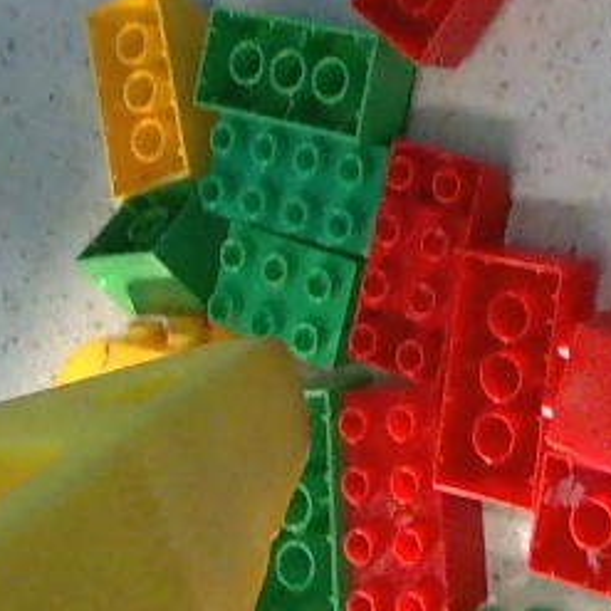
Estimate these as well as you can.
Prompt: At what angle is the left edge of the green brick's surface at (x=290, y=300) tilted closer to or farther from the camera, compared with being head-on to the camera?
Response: farther from the camera by 41°

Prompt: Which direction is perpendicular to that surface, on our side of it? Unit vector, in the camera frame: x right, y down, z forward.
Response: [-0.65, 0.09, -0.75]

